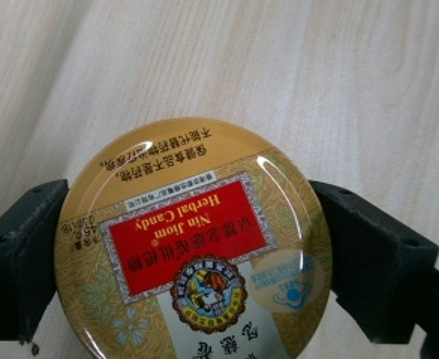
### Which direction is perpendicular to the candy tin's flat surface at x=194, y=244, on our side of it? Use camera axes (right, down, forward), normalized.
(0.20, -0.17, -0.97)

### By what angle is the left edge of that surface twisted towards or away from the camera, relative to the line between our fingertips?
1 degree towards

